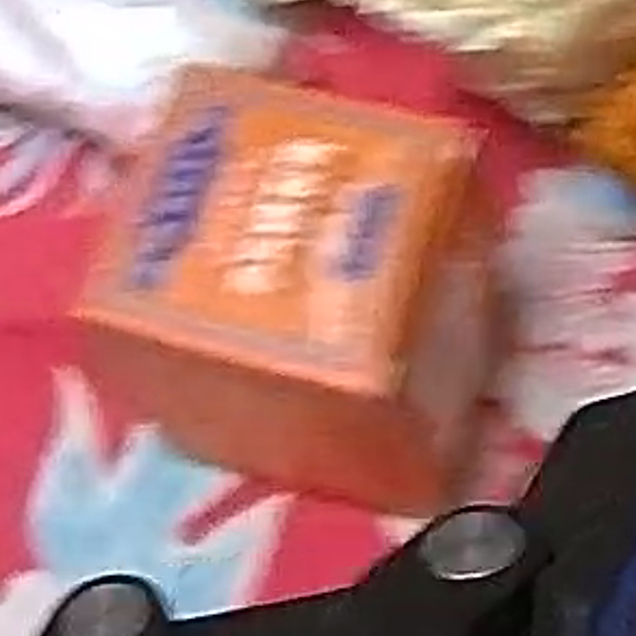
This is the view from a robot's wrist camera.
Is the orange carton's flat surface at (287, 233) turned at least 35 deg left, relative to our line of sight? no
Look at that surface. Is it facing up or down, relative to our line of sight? up
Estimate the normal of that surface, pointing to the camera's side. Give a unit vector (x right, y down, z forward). x=-0.25, y=-0.46, z=-0.85
